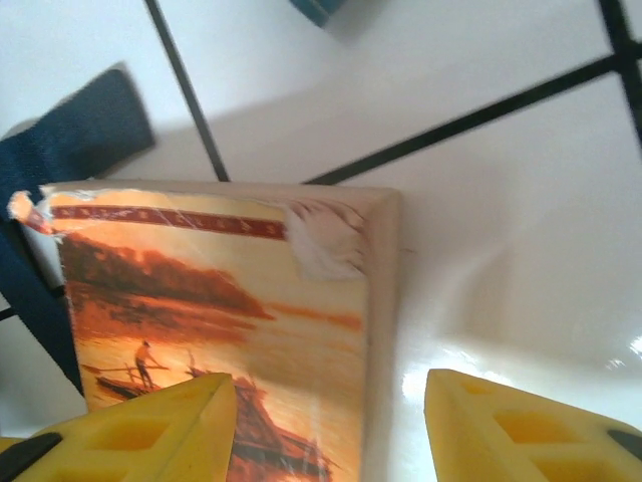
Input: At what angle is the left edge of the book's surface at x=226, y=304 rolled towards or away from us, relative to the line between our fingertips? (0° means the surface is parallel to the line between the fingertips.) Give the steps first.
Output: Normal (right, down, forward): (-0.40, 0.26, -0.88)
Line between the fingertips: (1.00, -0.02, -0.01)
Result: 23 degrees away from us
